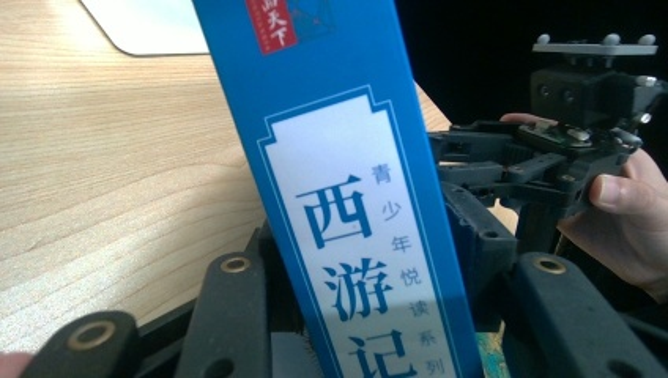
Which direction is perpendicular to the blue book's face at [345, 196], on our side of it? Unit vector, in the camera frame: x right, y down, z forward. x=-0.11, y=0.25, z=-0.96
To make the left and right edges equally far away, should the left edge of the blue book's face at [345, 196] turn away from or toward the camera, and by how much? Turn it 4° toward the camera
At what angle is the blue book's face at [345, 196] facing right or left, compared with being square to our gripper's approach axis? 6° left
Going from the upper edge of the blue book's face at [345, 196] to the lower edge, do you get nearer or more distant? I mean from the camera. More distant
